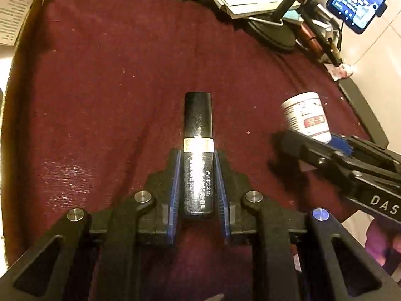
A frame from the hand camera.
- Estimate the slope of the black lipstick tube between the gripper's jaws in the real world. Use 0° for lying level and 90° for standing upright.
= 4°
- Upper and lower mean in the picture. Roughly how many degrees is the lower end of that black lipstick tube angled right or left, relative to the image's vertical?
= 0°
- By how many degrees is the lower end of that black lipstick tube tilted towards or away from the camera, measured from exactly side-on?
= 21° towards the camera
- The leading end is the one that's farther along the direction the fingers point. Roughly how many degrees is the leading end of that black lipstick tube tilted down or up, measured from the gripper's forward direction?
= 42° up
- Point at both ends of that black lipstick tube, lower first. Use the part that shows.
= (197, 217) and (198, 92)
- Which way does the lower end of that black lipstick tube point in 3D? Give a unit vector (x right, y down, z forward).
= x=0.00, y=0.94, z=-0.35
